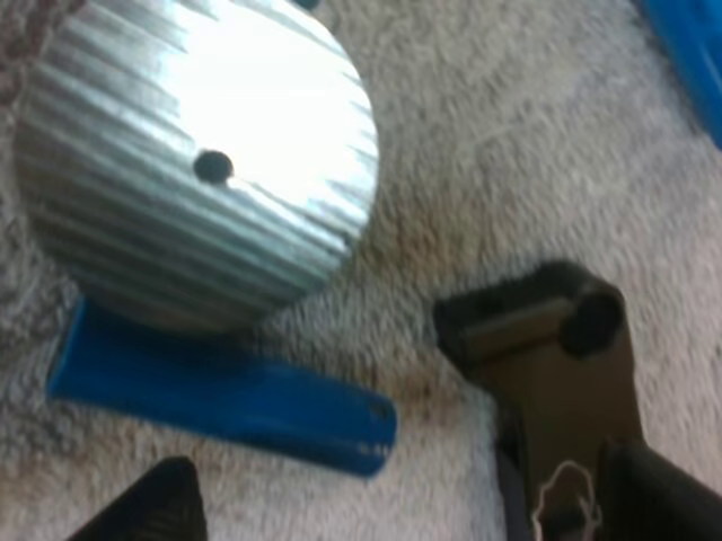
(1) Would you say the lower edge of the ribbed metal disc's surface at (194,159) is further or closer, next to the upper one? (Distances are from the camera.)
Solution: further
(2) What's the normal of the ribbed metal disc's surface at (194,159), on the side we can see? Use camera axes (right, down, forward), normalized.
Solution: [0.23, 0.36, -0.90]
